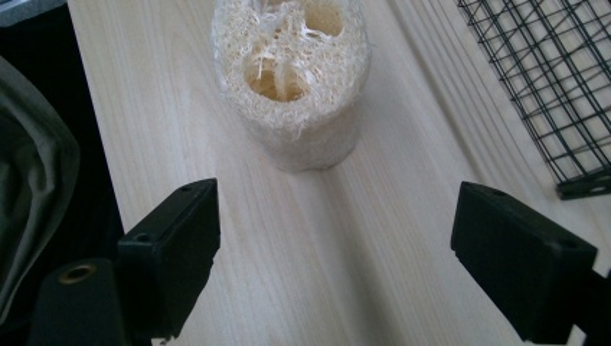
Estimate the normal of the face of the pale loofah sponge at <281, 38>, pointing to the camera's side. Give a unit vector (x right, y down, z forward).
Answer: x=0.06, y=-0.06, z=-1.00
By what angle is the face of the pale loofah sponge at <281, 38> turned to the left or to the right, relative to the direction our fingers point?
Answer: 3° right
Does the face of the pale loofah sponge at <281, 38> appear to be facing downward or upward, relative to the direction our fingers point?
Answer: up
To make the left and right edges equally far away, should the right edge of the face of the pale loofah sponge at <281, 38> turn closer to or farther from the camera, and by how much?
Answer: 0°
